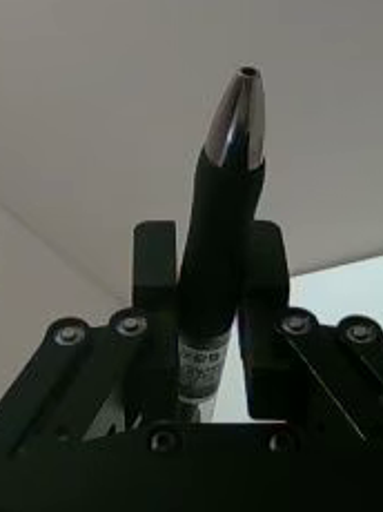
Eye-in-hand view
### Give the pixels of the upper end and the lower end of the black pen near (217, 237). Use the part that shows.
(246, 66) and (186, 419)

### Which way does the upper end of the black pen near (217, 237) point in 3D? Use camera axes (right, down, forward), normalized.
[0.13, -0.79, -0.61]

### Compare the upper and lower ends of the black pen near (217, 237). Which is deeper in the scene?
Lower.

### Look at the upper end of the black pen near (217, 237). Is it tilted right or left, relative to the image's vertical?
Right.

